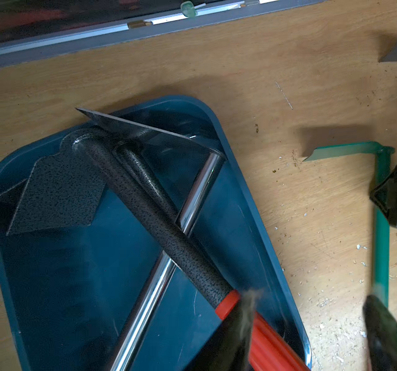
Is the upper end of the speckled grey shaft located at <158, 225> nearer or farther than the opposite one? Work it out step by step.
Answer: Ends: upper <77, 131>; lower <223, 299>
Axis, lower to upper (right, down, forward): x=-0.59, y=-0.66, z=0.47
Result: Farther
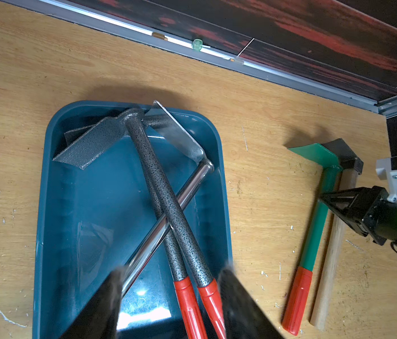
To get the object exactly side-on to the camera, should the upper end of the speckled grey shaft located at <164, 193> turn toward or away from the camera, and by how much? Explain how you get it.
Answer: Ends: upper <126, 110>; lower <207, 285>
Axis, lower to upper (right, down, forward): x=-0.46, y=-0.88, z=0.07
Result: Turn it 3° toward the camera
